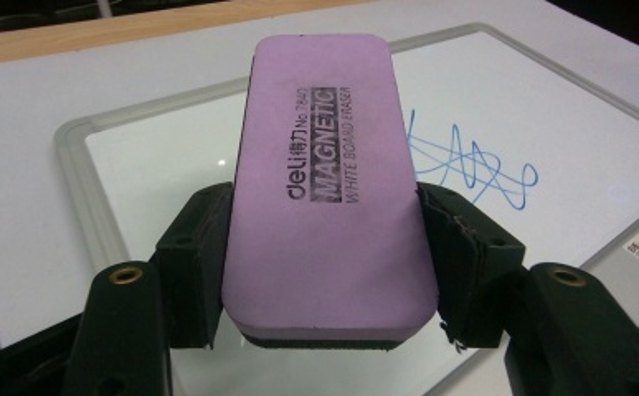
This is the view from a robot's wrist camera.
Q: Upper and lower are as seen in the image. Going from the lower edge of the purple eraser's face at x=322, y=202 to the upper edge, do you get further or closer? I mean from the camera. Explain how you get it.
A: Normal (right, down, forward): [0.07, -0.51, -0.86]
Result: further
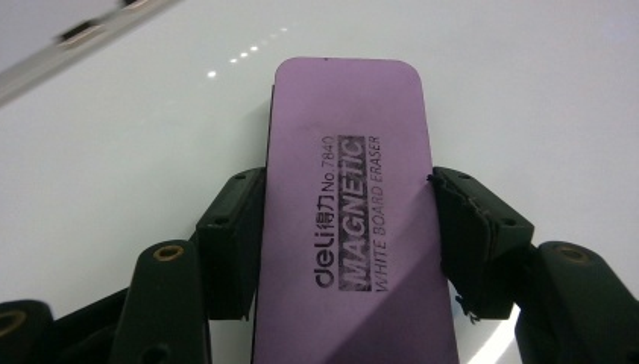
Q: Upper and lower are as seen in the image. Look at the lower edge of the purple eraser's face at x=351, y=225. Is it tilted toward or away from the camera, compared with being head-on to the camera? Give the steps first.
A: Normal (right, down, forward): [0.03, -0.37, -0.93]
Result: toward the camera
